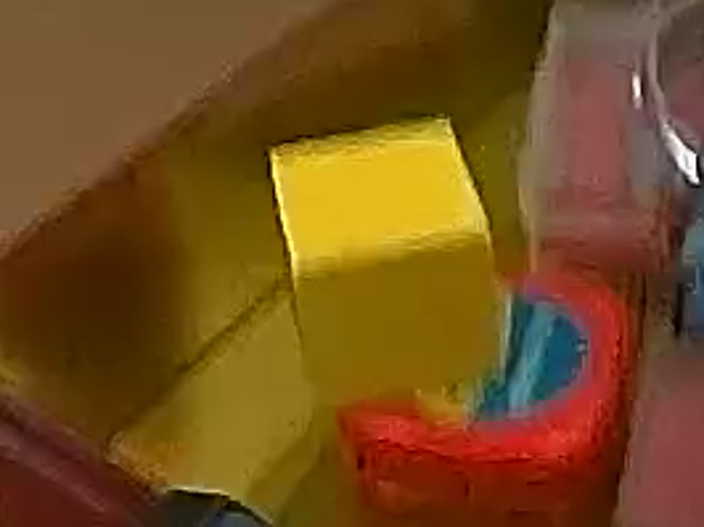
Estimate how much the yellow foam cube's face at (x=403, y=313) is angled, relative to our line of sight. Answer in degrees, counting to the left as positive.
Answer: 2
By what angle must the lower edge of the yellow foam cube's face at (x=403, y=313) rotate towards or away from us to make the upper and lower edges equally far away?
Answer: turn it 37° towards us
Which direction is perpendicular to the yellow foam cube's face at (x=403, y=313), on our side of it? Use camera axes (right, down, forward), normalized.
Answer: (-0.06, 0.57, -0.82)
